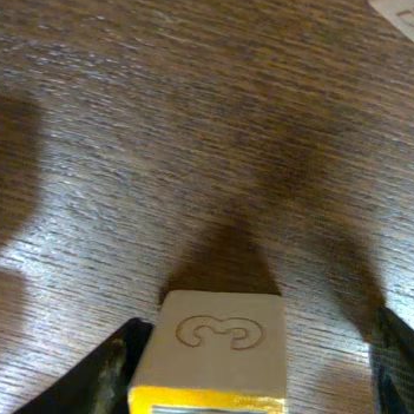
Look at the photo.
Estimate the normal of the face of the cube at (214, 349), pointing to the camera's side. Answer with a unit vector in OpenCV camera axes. x=-0.02, y=-0.91, z=-0.41
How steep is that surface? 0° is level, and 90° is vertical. 89 degrees
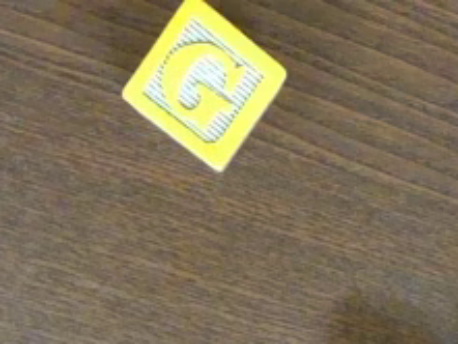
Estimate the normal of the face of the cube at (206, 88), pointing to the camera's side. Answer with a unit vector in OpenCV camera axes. x=0.01, y=-0.04, z=-1.00
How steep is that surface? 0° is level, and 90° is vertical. 0 degrees
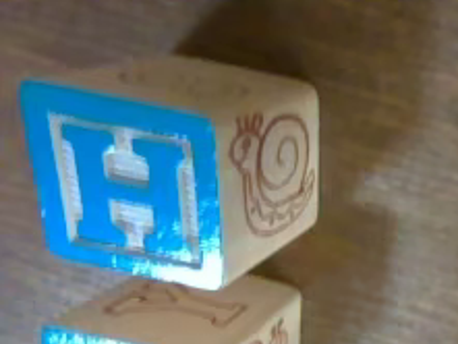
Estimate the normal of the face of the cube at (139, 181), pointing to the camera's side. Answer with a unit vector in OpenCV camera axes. x=-0.56, y=0.29, z=-0.78
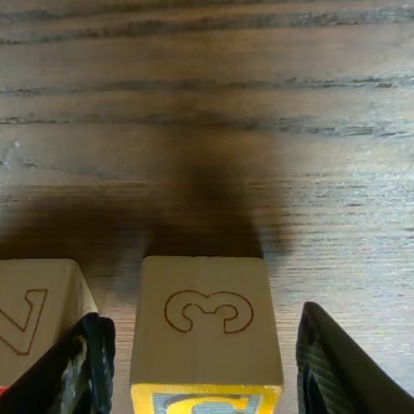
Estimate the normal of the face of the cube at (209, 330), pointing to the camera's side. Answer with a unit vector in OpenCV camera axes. x=0.05, y=-0.68, z=-0.73
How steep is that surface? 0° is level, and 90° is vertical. 89 degrees
